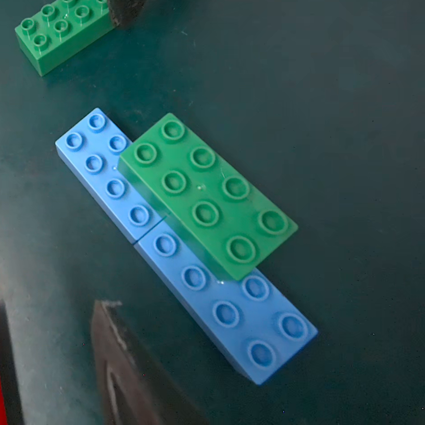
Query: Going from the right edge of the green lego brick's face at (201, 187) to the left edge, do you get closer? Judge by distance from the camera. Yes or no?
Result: Yes
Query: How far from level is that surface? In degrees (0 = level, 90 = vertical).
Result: 1 deg
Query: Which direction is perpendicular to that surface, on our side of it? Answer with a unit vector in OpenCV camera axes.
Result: (0.33, -0.21, -0.92)
